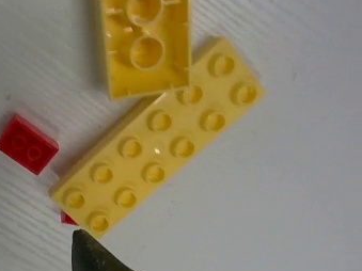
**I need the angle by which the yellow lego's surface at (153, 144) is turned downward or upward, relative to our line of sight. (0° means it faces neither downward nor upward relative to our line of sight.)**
16° downward

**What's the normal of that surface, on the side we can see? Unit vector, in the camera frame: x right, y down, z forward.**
x=0.36, y=0.24, z=-0.90

